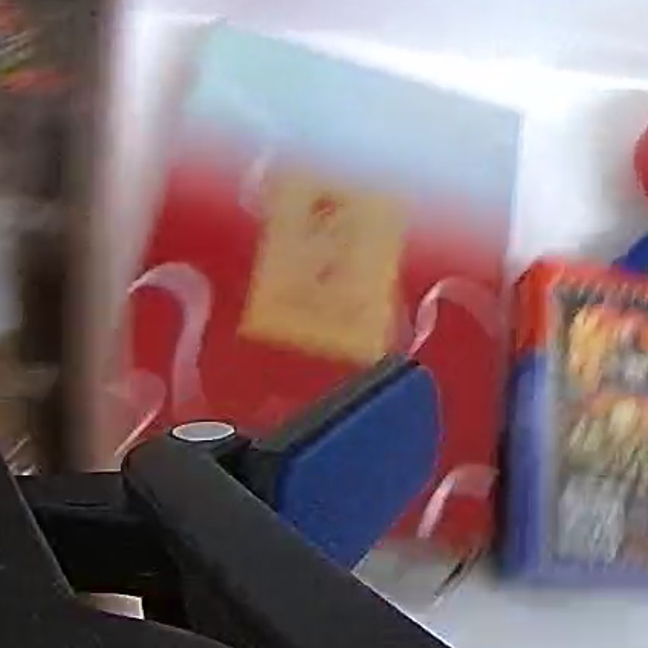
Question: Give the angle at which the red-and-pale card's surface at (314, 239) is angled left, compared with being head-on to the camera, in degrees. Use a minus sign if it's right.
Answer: -14

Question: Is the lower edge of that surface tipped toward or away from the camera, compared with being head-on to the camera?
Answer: toward

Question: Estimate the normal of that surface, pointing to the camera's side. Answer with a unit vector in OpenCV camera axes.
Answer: x=0.22, y=-0.40, z=-0.89

